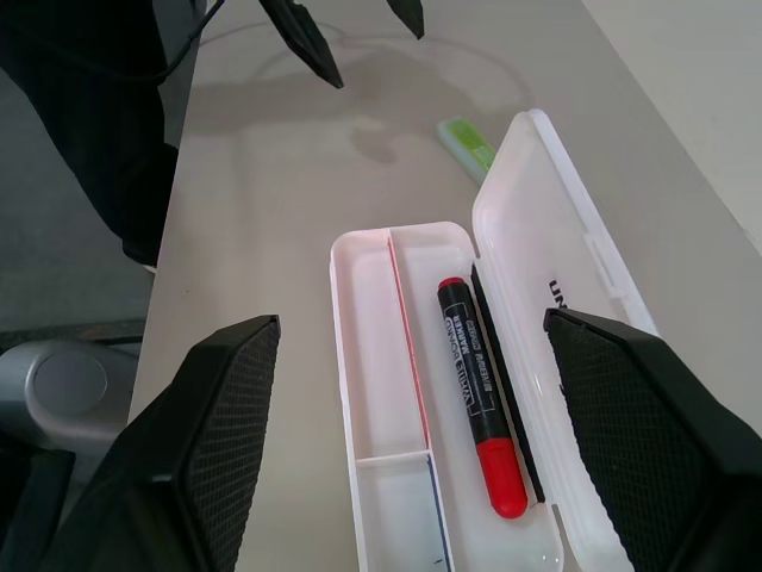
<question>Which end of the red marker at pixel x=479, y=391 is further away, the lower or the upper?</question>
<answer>upper</answer>
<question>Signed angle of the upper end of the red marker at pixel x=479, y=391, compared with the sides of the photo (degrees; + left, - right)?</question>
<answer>15</answer>
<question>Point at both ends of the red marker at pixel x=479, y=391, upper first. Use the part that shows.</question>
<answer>x=449, y=278 and x=513, y=518</answer>
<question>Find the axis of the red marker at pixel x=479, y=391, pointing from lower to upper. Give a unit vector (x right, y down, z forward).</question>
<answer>(-0.16, -0.86, 0.49)</answer>
